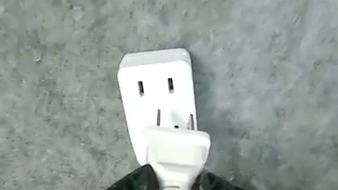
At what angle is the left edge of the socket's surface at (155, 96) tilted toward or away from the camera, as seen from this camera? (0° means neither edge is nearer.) Away by 8°.
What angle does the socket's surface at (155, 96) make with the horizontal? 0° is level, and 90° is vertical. 5°.
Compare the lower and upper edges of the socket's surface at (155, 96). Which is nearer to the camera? Upper.
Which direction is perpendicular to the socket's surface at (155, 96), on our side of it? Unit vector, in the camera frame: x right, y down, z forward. x=-0.09, y=0.34, z=-0.94
